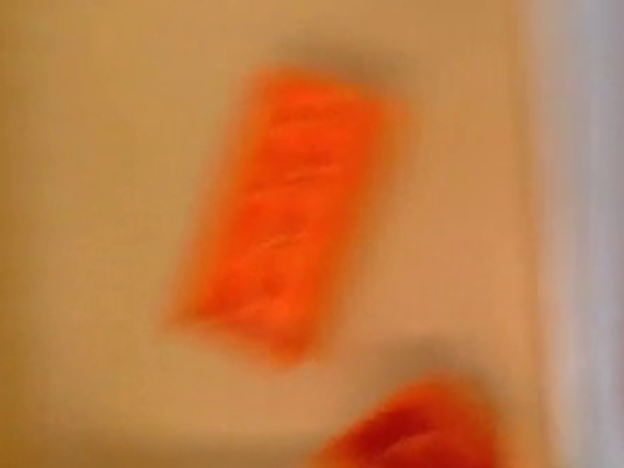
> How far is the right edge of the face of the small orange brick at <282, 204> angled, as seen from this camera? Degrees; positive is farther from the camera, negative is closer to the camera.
-29
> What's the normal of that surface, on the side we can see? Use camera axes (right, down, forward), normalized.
x=-0.46, y=-0.10, z=-0.88
